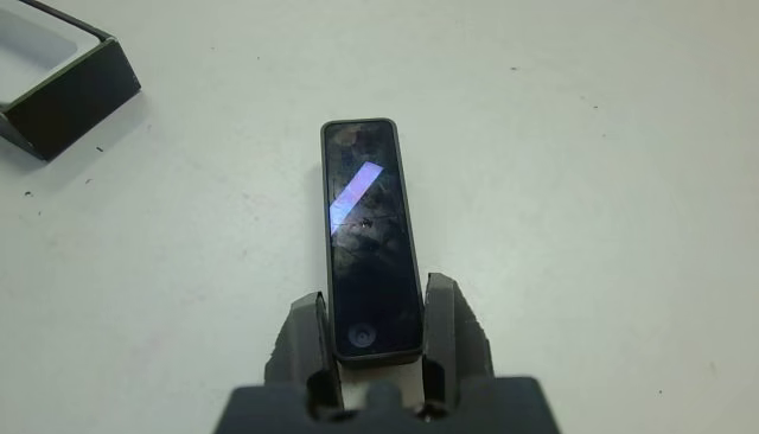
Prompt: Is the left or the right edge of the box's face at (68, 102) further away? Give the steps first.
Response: Normal (right, down, forward): x=0.87, y=0.41, z=-0.28
Result: Right.

